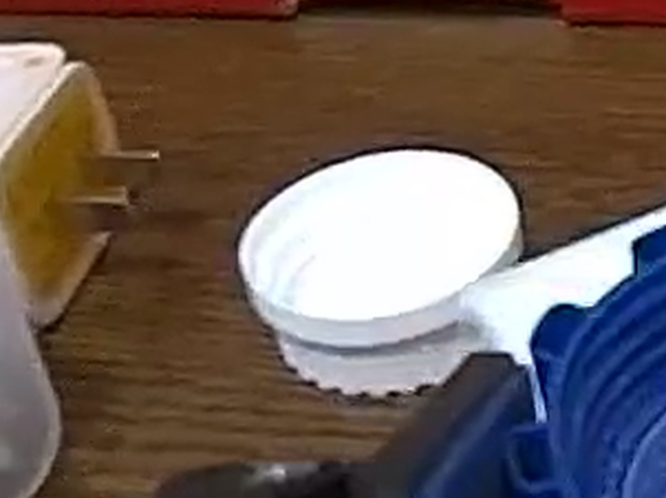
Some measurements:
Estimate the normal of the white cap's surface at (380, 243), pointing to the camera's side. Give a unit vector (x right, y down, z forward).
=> (-0.23, -0.78, -0.58)
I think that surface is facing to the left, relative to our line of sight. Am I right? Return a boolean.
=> true
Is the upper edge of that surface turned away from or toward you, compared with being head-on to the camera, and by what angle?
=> 53° away from me
